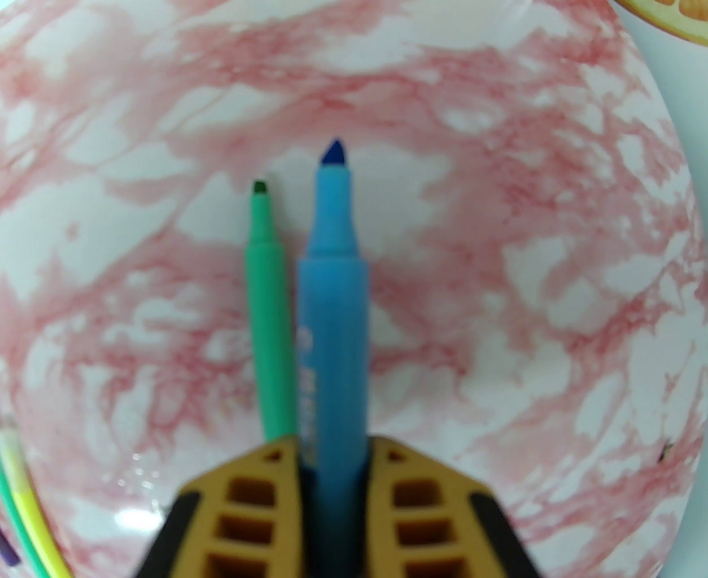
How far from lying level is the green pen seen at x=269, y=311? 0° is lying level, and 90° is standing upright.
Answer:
2 degrees
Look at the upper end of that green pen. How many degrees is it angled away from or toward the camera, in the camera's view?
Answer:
3 degrees away
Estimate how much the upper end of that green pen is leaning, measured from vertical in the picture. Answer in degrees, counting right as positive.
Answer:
-5
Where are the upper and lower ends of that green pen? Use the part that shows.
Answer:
x=261, y=180 and x=283, y=440
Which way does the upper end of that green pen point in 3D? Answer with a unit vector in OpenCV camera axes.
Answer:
[-0.10, -0.99, 0.08]
